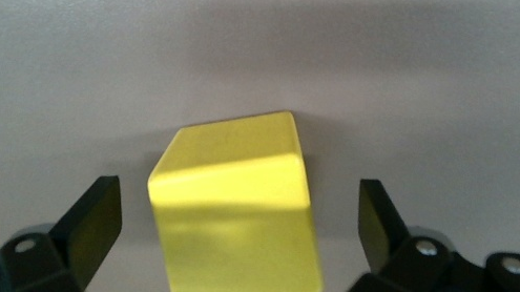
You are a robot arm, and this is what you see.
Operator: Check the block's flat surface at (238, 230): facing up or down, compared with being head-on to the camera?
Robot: down
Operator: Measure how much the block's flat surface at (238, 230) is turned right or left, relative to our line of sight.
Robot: 5 degrees left
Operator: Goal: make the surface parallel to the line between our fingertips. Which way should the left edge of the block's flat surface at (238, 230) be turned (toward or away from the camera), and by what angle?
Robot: turn it 1 degree toward the camera
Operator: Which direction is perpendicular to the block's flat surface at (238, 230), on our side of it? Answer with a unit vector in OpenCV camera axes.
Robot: x=-0.03, y=0.34, z=-0.94
